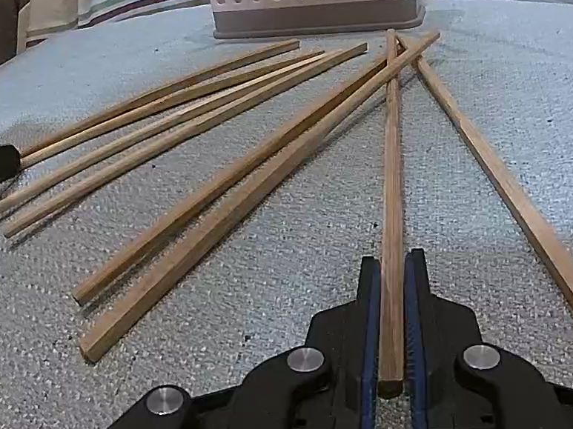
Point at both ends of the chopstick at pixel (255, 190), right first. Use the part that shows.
(437, 31) and (84, 356)

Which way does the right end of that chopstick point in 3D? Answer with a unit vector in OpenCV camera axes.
[0.58, -0.60, 0.54]

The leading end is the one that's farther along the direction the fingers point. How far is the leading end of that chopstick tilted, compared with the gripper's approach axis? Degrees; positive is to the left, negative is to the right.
-28

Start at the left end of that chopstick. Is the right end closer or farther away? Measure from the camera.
farther away

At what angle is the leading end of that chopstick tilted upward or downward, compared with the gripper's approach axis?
up by 21 deg

